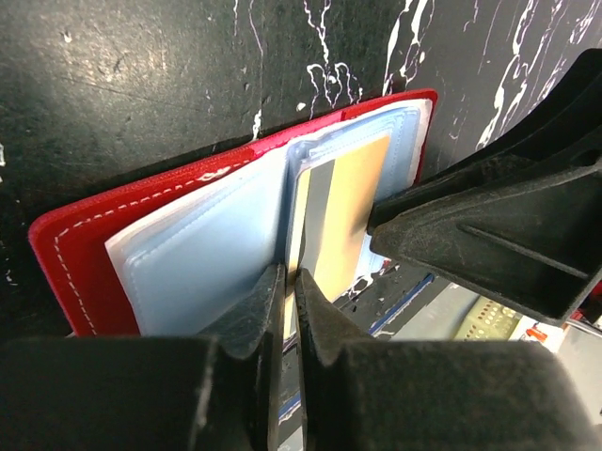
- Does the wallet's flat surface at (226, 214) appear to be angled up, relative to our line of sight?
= No.
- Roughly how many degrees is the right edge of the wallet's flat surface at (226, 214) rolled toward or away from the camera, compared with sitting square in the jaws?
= 43 degrees away from the camera.
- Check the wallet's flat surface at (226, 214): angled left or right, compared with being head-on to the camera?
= Right.
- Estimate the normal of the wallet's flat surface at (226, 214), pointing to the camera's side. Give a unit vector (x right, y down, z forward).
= [0.68, 0.44, -0.59]
